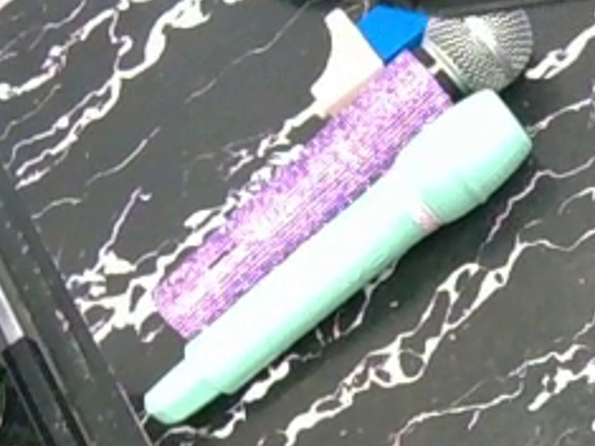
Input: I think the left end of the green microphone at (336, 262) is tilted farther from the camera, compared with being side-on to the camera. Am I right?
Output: yes
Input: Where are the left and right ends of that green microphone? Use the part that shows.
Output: (154, 417) and (512, 113)
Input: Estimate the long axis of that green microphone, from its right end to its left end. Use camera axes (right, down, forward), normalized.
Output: (-0.74, 0.65, 0.18)
